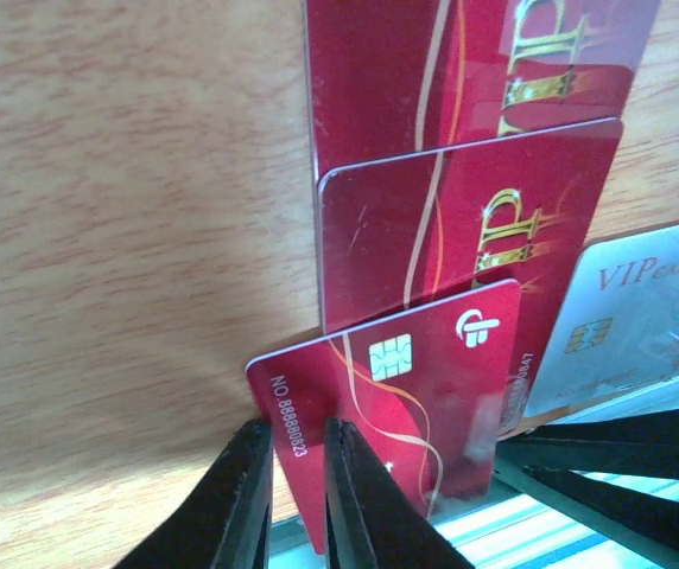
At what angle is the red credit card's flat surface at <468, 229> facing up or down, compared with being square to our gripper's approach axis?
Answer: 9 deg down.
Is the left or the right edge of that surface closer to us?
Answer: Left.
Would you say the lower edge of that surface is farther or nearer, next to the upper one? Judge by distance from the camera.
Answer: Farther.
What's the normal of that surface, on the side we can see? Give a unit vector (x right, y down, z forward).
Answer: (0.37, 0.55, -0.75)
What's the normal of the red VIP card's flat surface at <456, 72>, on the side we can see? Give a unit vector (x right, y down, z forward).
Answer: (0.37, 0.55, -0.75)
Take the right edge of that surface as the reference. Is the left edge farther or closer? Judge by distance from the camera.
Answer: Closer.
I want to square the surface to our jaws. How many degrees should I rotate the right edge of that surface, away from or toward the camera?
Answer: Turn it 18 deg toward the camera.
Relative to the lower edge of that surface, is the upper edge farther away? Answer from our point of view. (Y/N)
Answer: N
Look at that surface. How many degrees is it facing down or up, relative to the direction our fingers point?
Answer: 9 deg down.
